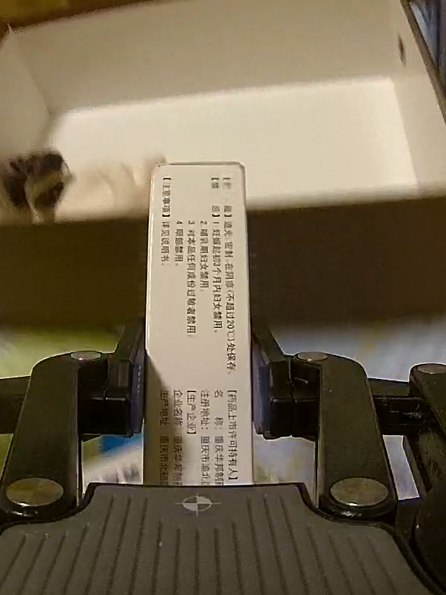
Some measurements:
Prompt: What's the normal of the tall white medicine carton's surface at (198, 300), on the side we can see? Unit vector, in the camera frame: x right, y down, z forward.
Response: [0.05, -0.26, -0.96]

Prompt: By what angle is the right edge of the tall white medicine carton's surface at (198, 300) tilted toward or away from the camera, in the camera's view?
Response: 0°

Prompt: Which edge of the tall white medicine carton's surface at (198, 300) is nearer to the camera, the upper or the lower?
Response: the lower edge

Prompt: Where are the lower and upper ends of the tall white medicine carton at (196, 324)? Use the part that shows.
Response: (196, 486) and (197, 162)

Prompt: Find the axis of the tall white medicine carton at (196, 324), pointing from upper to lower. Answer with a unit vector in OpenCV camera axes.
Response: [0.01, 0.97, -0.25]

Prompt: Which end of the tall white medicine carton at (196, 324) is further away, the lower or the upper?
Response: the upper end

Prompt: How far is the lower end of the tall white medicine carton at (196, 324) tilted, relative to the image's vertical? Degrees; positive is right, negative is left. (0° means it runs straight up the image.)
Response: 0

